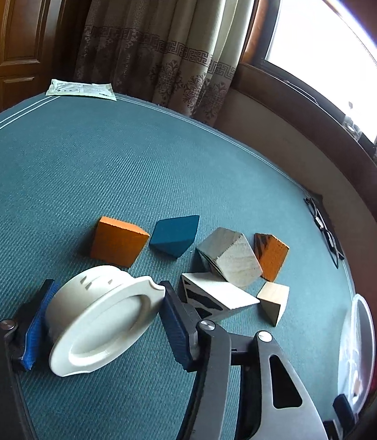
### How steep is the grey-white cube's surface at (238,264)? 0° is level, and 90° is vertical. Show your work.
Normal (right, down, forward): x=0.33, y=0.06, z=-0.94
Up: x=0.45, y=-0.63, z=-0.63
Result: 45°.

